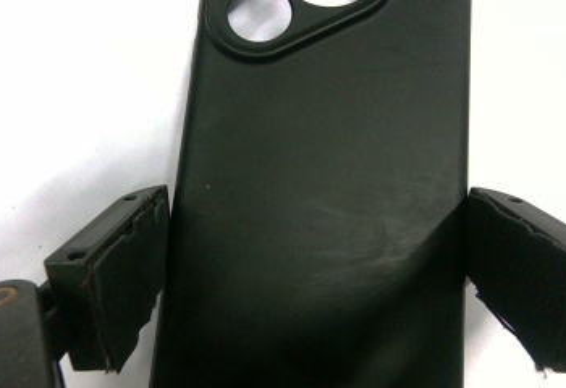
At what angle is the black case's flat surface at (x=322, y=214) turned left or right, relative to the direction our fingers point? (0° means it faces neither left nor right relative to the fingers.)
left by 3°
